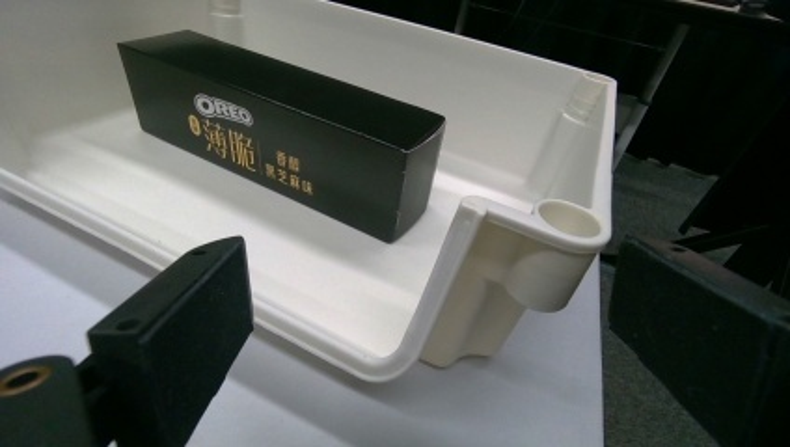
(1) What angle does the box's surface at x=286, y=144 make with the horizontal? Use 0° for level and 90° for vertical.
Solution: 89 deg.
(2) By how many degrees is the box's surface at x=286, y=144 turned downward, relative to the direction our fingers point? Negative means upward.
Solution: 18
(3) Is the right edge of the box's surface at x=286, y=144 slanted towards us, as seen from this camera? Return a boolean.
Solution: True
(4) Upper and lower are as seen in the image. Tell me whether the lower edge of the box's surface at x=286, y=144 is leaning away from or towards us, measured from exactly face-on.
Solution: Away from us.
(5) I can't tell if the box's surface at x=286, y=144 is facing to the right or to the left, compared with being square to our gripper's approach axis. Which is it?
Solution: To the left.
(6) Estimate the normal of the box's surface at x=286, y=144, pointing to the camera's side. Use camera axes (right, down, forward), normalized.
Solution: (-0.46, 0.51, -0.73)
